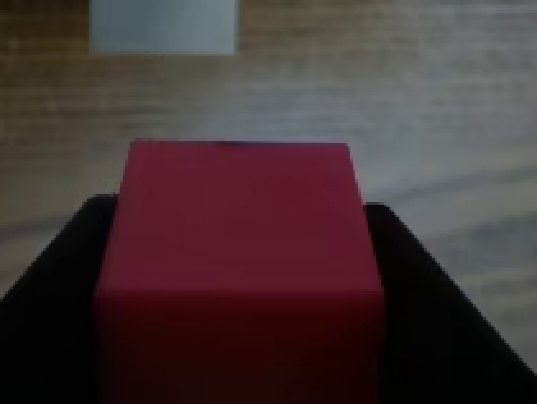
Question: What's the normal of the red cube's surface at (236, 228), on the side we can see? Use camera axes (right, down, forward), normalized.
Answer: [0.06, -0.78, -0.63]

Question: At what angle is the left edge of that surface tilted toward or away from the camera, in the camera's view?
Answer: 4° toward

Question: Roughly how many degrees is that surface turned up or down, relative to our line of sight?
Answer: 49° up

